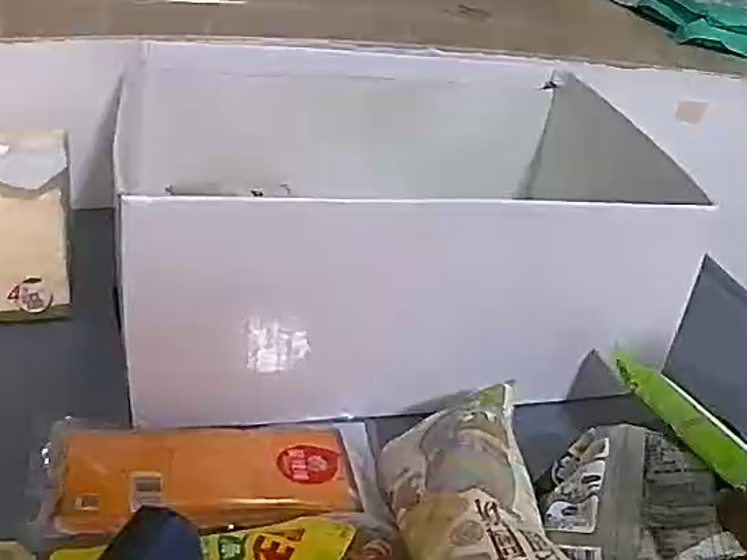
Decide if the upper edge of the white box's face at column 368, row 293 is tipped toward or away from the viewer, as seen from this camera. Toward
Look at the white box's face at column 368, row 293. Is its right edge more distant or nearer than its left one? More distant
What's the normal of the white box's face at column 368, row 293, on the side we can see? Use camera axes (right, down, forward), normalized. x=0.23, y=0.55, z=-0.80
